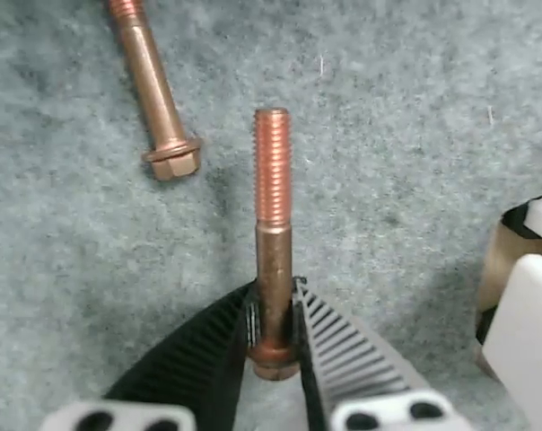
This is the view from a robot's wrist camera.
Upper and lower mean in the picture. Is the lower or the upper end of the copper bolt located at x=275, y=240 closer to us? upper
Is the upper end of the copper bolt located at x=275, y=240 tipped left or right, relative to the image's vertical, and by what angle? 1 degree left
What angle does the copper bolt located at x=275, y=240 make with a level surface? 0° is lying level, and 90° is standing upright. 7 degrees
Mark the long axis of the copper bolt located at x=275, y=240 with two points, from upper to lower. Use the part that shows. x=273, y=108 and x=277, y=379
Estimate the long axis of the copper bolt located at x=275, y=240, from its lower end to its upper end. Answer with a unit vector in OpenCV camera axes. [-0.02, -0.96, -0.29]
